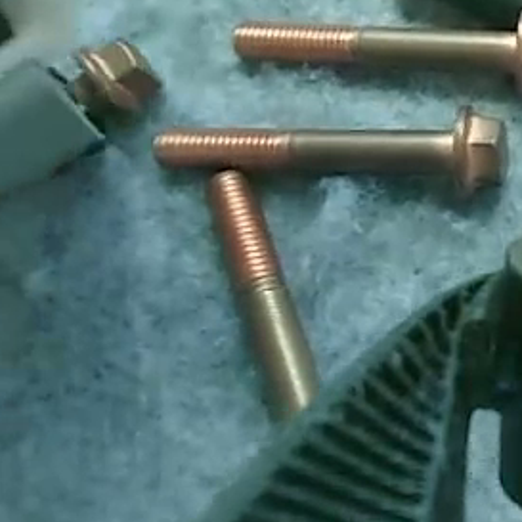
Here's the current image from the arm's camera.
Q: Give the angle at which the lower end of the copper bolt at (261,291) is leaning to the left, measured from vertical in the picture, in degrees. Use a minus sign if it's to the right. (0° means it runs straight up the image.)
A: -19
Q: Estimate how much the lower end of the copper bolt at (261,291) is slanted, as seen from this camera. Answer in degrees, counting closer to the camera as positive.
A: 22
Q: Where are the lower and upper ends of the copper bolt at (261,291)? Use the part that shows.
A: (303,411) and (220,172)
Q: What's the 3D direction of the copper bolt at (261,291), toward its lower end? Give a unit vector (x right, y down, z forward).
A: x=0.30, y=0.87, z=-0.39
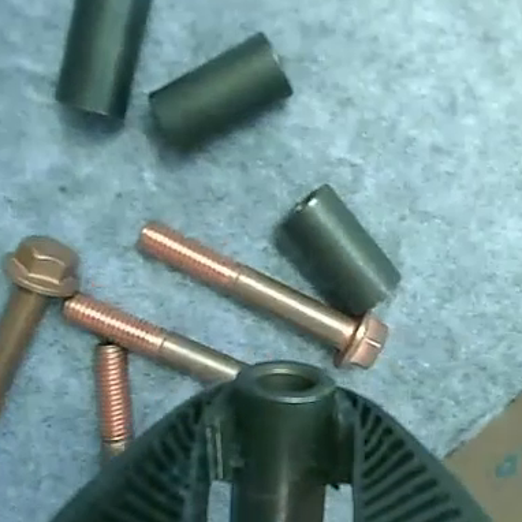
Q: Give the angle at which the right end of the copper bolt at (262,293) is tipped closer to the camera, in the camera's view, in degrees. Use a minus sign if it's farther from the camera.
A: 2
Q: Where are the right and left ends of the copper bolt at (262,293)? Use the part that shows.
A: (380,351) and (140,233)
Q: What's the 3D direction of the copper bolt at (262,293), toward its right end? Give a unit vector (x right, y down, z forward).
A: x=0.89, y=0.44, z=-0.06
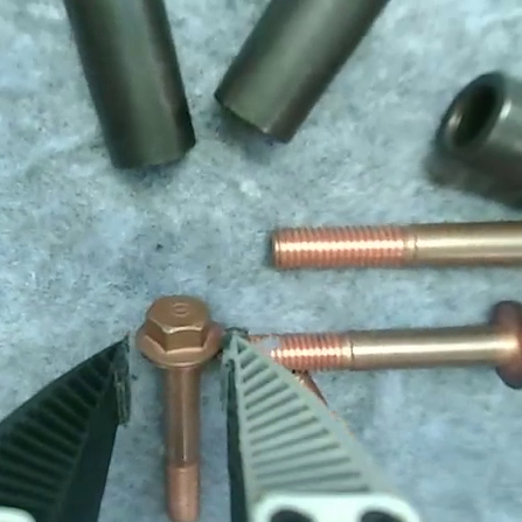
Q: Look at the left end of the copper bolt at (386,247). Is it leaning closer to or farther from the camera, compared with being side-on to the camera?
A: closer
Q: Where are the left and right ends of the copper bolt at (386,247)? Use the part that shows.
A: (272,249) and (521,244)
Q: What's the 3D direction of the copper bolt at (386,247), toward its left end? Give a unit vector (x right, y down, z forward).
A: x=-1.00, y=0.02, z=-0.08
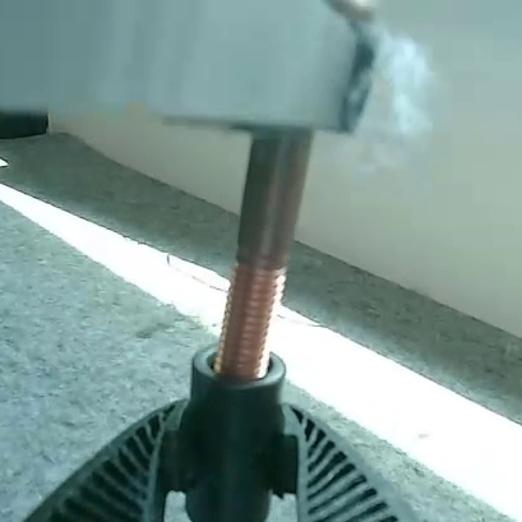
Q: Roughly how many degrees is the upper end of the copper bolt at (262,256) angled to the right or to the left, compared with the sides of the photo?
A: right by 11°
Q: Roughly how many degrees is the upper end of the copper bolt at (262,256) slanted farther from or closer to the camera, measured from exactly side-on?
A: closer by 23°
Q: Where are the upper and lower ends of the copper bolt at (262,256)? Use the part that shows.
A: (288,128) and (237,379)
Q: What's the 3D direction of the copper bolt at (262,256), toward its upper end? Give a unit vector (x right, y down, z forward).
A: x=0.18, y=-0.91, z=-0.38
